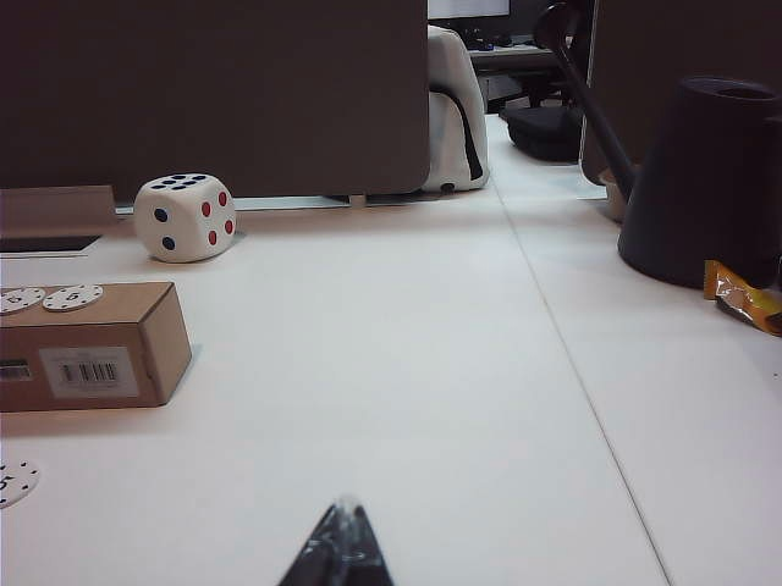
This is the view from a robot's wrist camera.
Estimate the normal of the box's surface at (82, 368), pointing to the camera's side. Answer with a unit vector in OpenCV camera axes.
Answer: x=0.00, y=0.40, z=-0.92
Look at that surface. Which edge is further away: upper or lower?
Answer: the lower edge
